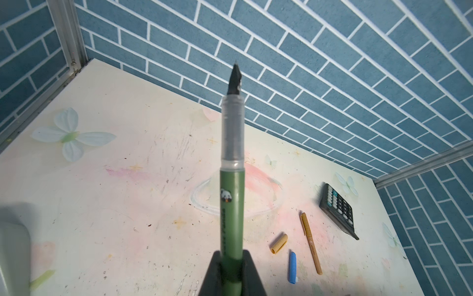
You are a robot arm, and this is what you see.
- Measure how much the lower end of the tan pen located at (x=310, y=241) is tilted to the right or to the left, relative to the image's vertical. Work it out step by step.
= Ends: lower (x=320, y=274); upper (x=301, y=212)
Result: To the right by 17°
